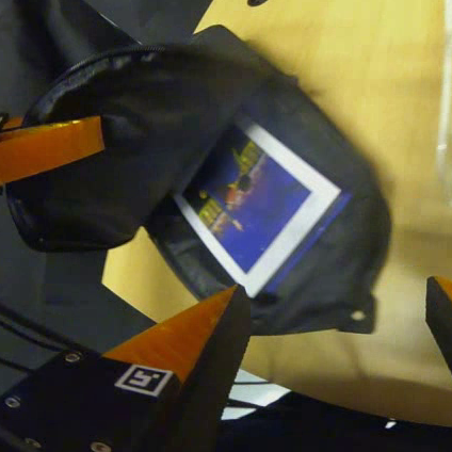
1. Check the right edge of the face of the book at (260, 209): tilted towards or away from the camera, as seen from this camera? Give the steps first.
Normal (right, down, forward): [-0.66, 0.02, -0.75]
Result: Towards.
